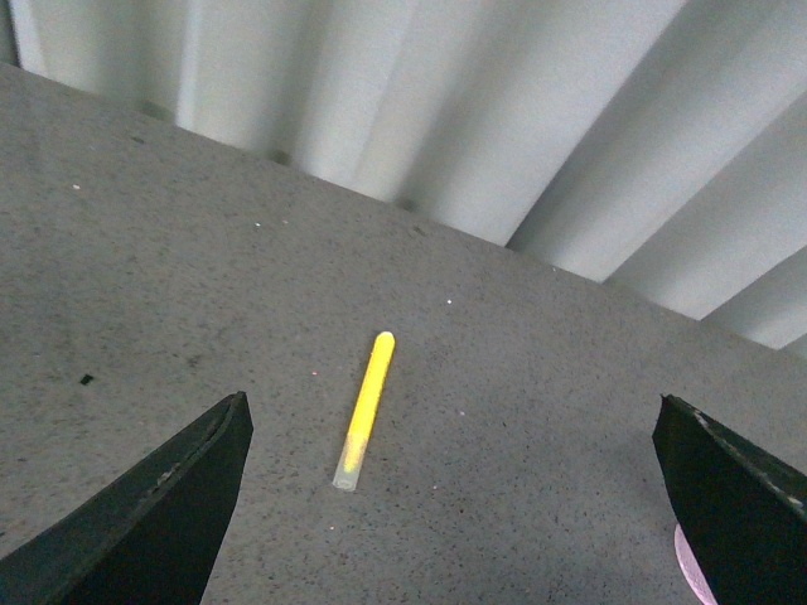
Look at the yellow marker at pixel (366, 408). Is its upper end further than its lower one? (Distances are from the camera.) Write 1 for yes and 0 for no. 1
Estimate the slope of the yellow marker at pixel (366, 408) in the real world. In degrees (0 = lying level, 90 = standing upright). 2°
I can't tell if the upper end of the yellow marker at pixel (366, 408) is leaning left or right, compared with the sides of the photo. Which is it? Right
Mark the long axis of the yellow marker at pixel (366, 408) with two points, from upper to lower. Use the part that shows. (389, 332) and (342, 489)
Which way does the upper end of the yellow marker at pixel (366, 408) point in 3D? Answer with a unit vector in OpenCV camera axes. (0.20, -0.70, 0.68)
